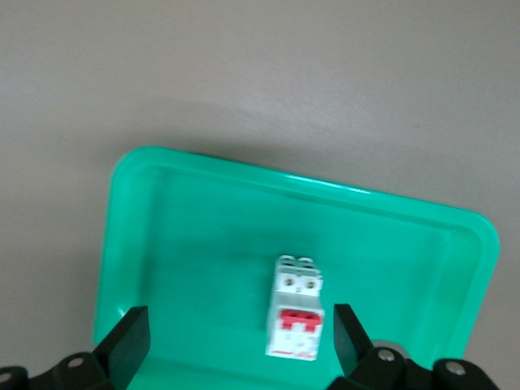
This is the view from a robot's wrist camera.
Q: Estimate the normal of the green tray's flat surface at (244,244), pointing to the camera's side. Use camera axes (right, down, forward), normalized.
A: (-0.02, 0.18, -0.98)
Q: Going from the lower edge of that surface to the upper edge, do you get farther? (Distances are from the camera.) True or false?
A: false
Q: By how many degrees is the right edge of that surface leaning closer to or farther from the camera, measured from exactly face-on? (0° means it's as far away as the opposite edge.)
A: closer to the camera by 4 deg
